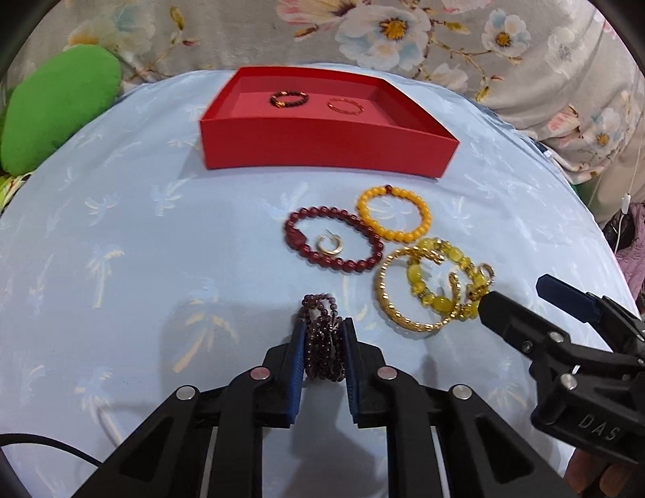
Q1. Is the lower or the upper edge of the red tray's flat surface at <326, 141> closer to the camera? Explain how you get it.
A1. Normal (right, down, forward): (0.13, 0.82, -0.56)
Result: the upper edge

